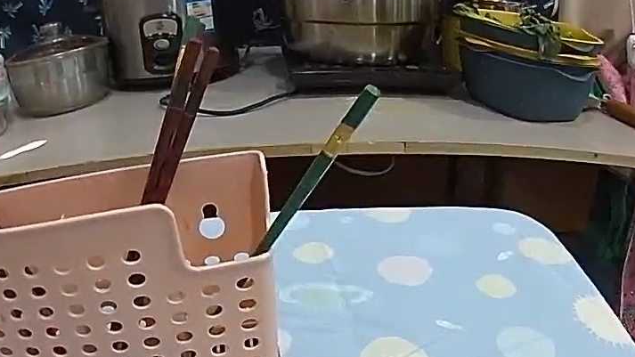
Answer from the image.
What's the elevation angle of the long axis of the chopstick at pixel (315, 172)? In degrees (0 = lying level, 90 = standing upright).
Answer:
57 degrees.
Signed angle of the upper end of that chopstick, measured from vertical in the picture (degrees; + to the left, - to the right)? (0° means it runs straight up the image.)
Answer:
-35
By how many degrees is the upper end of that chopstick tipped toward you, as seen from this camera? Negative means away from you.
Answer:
34
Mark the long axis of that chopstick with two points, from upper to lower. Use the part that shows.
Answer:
(375, 87) and (256, 258)
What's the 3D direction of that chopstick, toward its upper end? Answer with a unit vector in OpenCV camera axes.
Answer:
[0.48, -0.68, -0.55]
